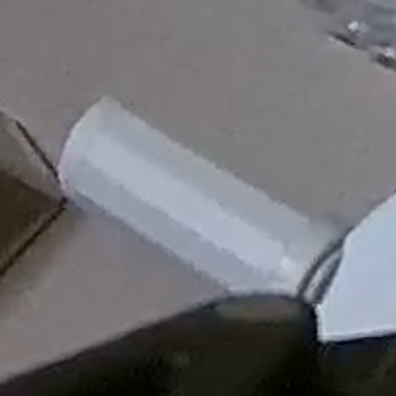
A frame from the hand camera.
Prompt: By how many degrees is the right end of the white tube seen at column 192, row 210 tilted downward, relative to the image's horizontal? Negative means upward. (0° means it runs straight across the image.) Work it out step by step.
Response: Ends: right column 319, row 277; left column 66, row 139
Result: 29

